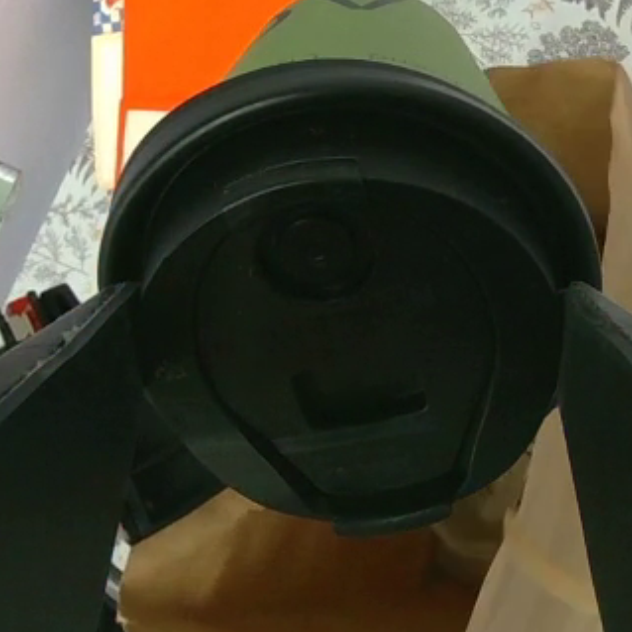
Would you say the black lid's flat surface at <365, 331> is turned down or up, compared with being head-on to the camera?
Down.
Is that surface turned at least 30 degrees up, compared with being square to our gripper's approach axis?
No.
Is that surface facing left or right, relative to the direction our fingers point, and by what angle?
Left by 1 degree.
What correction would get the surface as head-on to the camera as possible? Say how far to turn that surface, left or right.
Turn it right by 1 degree.
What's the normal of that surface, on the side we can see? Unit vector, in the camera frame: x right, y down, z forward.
(-0.06, 0.60, -0.79)
